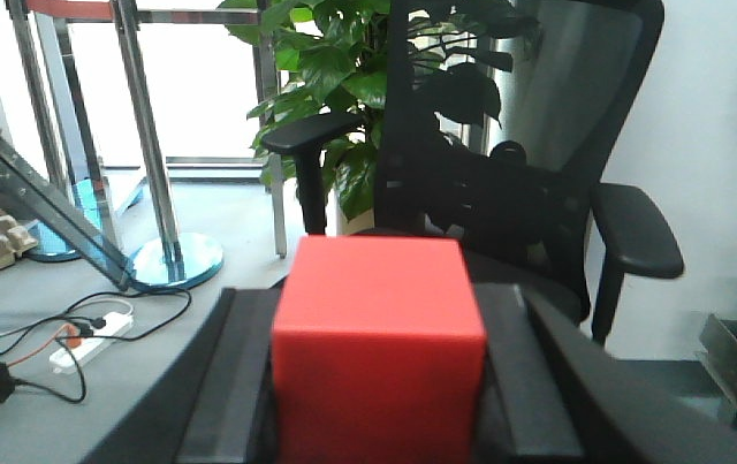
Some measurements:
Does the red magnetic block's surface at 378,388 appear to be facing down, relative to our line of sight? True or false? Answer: True
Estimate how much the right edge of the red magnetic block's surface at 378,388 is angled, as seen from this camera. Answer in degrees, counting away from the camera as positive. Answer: 1
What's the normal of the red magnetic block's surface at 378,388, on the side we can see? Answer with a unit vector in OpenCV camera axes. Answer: x=0.00, y=0.48, z=-0.88
